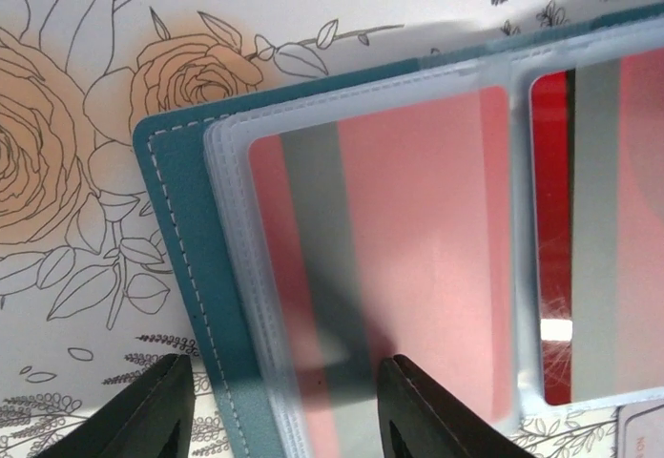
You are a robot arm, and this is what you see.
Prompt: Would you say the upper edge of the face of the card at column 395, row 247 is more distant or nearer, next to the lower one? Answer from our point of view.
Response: Nearer.

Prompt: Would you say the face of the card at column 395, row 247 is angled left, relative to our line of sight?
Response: No.

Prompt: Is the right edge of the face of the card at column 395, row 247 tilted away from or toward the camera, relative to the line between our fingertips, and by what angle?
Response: Away by 11°.

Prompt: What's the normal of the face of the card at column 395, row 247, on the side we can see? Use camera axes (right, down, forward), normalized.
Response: x=0.29, y=0.30, z=-0.91

